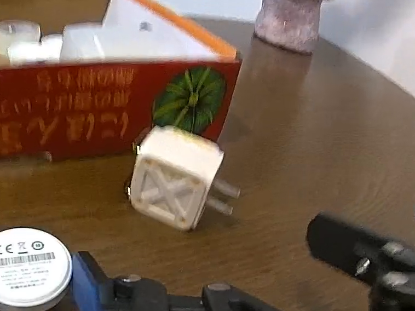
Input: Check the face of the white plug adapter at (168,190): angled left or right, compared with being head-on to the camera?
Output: Left.
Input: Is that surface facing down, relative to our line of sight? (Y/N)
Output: Y
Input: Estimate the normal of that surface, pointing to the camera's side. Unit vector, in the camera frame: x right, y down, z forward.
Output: (-0.25, 0.48, -0.84)
